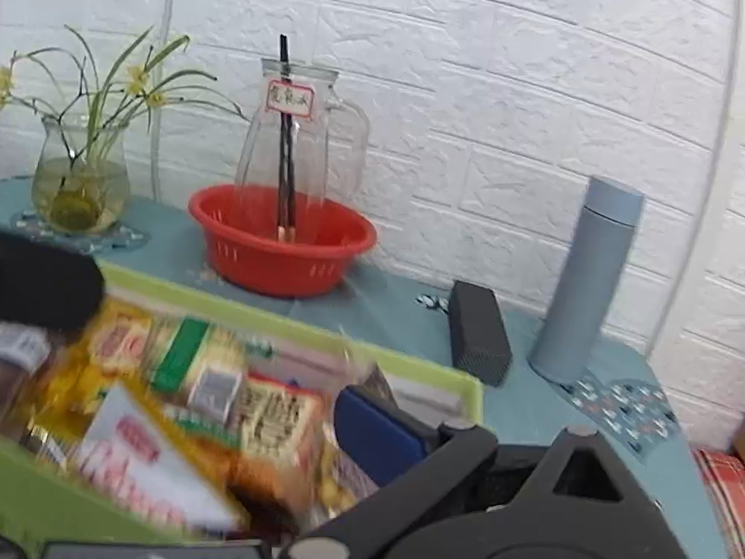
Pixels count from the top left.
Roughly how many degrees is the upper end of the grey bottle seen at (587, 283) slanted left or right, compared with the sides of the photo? Right by 19 degrees.
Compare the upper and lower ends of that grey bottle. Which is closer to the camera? Upper.
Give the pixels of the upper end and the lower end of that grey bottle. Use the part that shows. (617, 183) and (549, 380)
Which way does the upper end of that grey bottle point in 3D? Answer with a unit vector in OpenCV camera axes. (0.24, -0.91, -0.34)
